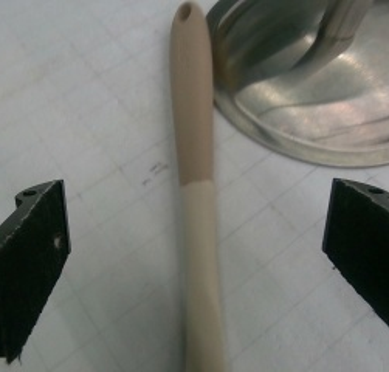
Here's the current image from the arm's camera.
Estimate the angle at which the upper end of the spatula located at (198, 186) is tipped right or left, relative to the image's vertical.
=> 3° left
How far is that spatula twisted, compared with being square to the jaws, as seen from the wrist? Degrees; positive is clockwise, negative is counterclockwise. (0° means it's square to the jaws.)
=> -2
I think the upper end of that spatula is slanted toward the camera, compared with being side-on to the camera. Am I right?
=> no
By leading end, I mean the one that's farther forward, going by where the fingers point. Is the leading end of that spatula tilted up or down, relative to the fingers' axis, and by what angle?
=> 55° up
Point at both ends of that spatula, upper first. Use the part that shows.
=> (187, 2) and (208, 371)
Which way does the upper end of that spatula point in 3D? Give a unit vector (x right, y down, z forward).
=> [-0.05, -0.95, 0.31]
